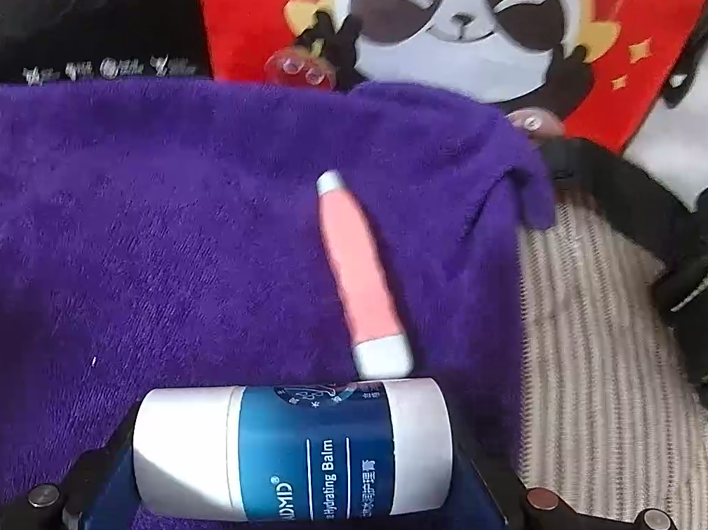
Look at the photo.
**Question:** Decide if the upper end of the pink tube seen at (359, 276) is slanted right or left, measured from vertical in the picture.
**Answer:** left

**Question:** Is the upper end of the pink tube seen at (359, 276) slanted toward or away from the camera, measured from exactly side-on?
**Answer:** away

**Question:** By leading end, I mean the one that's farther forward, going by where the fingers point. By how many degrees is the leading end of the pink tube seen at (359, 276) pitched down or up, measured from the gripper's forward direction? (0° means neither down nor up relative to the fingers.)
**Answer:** 46 deg up

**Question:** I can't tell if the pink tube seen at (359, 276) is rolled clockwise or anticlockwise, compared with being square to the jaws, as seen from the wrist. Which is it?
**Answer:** anticlockwise

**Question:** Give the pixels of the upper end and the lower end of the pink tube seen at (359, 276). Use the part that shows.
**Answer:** (323, 172) and (392, 380)

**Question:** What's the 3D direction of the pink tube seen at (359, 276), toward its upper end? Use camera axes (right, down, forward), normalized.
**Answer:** (-0.27, -0.82, 0.50)

